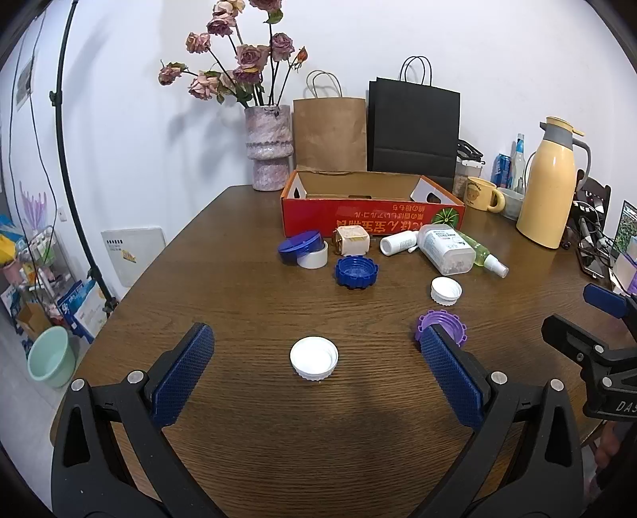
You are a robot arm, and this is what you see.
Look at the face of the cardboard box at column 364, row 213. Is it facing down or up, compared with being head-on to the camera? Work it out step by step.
Normal (right, down, forward): x=0.00, y=0.58, z=-0.82
Result: Down.

